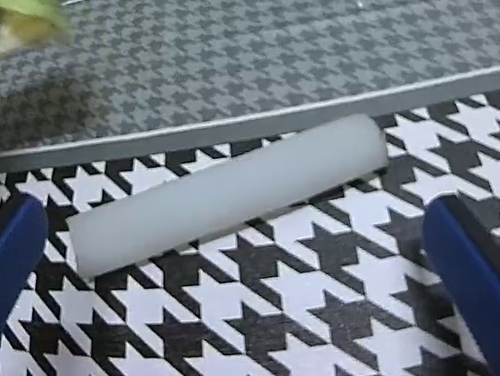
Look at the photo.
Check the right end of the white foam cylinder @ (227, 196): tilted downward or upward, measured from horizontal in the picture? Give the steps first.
Ends: right (380, 129); left (70, 251)
Result: up
